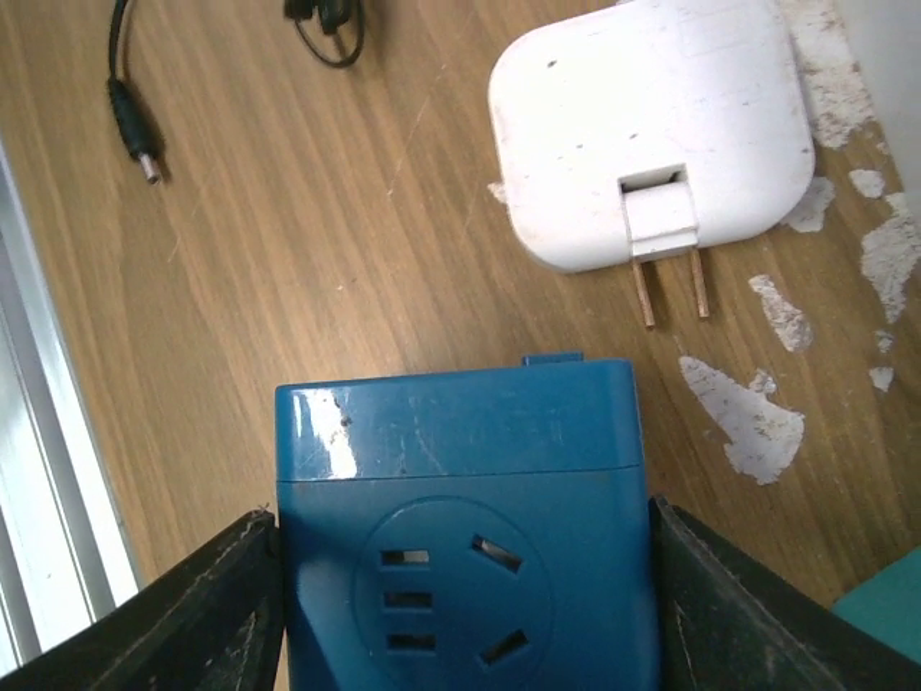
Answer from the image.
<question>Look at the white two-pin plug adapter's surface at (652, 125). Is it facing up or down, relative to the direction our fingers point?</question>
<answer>Up.</answer>
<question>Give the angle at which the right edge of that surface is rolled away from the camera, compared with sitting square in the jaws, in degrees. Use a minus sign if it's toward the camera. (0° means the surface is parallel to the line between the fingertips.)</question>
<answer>-11</answer>
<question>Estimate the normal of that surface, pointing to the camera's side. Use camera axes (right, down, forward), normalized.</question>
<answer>[-0.21, 0.00, -0.98]</answer>
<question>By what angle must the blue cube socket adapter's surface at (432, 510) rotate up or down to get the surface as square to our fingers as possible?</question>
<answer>Turn it down by 33°.</answer>
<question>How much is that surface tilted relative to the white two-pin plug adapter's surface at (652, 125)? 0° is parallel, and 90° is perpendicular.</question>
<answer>8°.</answer>
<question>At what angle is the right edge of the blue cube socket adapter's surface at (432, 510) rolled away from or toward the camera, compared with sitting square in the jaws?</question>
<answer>Toward the camera by 7°.</answer>
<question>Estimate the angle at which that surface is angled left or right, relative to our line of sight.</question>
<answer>Left by 11°.</answer>
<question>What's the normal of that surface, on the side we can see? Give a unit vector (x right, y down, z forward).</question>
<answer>[-0.13, -0.13, -0.98]</answer>
